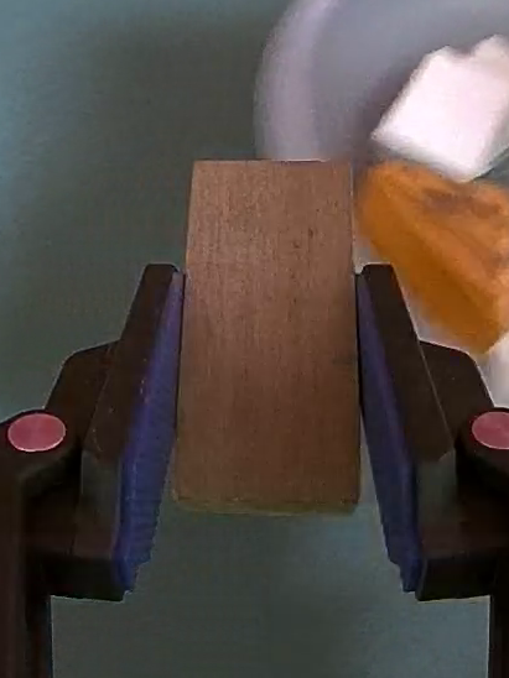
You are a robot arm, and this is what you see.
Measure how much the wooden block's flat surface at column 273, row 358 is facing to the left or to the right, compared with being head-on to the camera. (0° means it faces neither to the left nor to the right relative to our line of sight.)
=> Left by 3°.
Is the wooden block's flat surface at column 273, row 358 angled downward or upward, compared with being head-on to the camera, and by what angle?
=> Up by 15°.
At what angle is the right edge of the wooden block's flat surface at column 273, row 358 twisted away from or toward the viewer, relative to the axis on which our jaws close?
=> Toward by 3°.
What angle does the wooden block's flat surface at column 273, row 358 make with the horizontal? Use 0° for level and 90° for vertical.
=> 14°.
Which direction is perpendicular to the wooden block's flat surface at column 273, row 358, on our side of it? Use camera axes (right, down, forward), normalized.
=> (-0.07, -0.29, -0.96)
